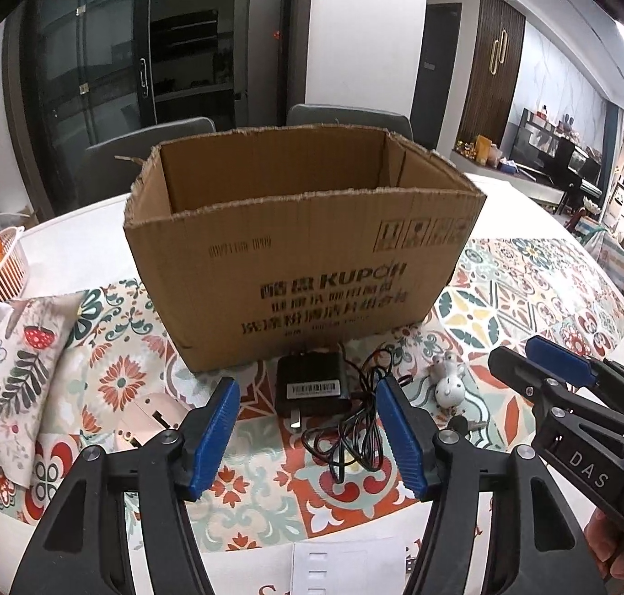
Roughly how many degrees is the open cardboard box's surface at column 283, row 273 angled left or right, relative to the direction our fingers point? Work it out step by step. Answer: Normal (right, down, forward): x=0.29, y=0.73, z=-0.62
Fingers: x=-0.03, y=-0.22, z=0.98
Result: 20 deg right
